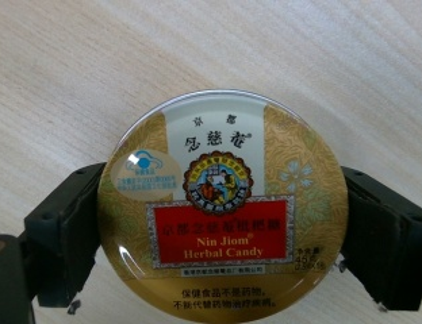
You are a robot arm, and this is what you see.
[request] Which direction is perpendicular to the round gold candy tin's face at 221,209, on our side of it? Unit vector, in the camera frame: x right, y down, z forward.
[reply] (0.04, 0.22, -0.97)
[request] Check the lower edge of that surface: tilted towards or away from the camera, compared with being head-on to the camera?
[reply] away
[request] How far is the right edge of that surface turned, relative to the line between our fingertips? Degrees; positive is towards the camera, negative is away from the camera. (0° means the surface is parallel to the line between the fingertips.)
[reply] 2
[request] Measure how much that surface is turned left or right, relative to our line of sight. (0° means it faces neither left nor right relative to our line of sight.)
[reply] 4 degrees right
